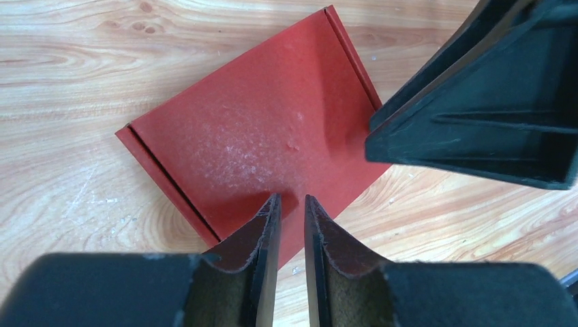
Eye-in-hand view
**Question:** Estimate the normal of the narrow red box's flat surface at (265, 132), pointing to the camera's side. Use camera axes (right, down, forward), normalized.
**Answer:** [0.43, 0.02, -0.90]

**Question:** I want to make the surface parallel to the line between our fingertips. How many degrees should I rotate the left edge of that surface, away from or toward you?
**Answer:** Turn it away from me by 26 deg

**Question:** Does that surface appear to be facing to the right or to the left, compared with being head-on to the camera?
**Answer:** Right

